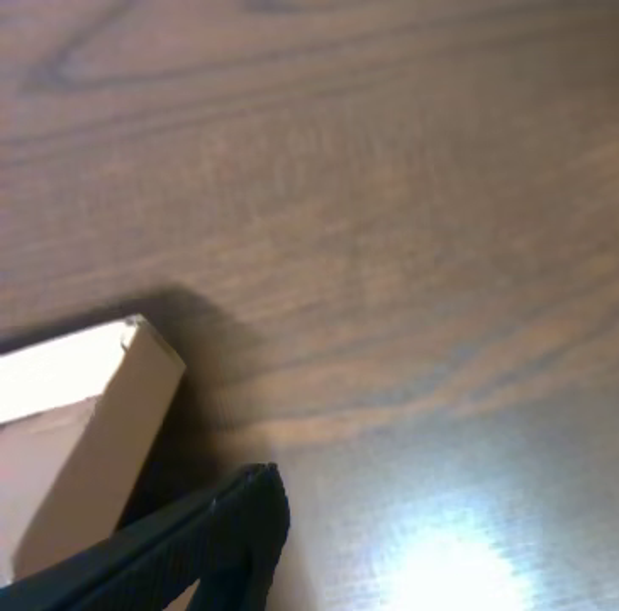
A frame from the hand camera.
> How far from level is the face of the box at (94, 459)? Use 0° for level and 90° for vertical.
87 degrees
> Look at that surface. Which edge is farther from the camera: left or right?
Right
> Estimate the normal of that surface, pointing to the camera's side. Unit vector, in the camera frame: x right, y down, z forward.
(0.91, -0.16, -0.39)
